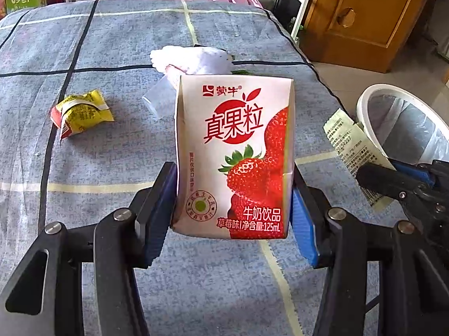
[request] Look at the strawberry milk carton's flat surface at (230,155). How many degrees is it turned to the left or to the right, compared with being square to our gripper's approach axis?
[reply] to the right by 1°
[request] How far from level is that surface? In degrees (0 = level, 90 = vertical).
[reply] 40°
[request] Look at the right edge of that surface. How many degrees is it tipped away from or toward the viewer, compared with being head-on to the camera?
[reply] away from the viewer by 1°
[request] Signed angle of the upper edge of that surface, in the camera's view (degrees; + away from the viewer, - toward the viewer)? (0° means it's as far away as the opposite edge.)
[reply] -6
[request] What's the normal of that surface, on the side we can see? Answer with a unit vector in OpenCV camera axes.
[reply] [0.00, 0.16, -0.99]
